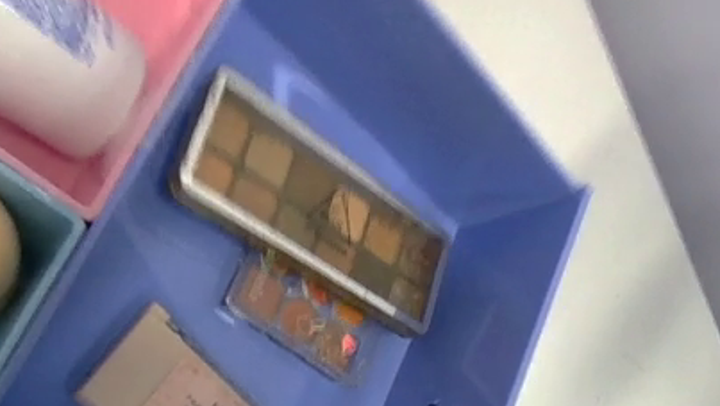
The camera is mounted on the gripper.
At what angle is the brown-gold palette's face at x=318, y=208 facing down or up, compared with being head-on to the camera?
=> 18 degrees up
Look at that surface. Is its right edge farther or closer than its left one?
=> farther
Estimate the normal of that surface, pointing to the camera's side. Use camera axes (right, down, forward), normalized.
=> (0.64, -0.25, -0.72)
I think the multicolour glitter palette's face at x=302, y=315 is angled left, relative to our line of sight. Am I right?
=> no
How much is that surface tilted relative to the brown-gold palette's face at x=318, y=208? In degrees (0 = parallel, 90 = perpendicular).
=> 4 degrees
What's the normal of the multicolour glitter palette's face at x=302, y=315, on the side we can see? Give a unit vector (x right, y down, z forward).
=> (0.63, -0.19, -0.75)
